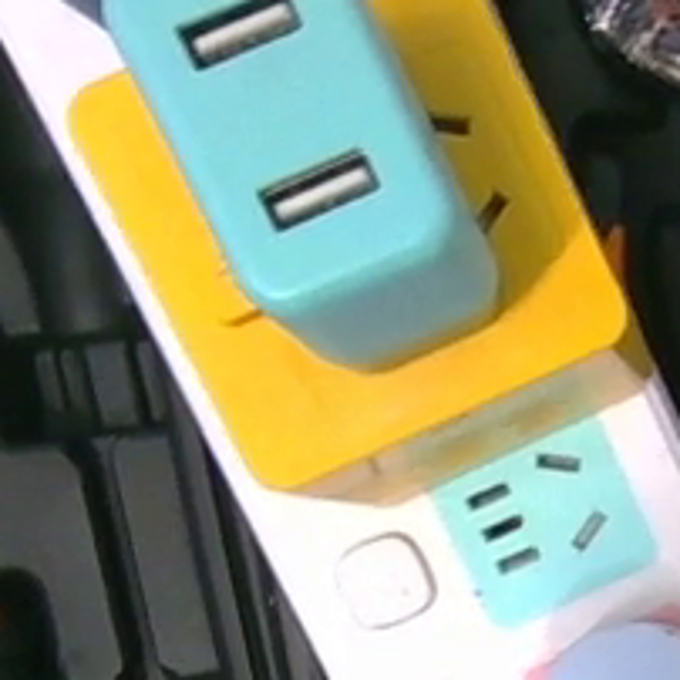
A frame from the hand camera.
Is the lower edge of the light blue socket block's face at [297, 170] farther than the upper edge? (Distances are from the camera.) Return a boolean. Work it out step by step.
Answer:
Normal (right, down, forward): x=-0.20, y=-0.15, z=-0.97
Result: False
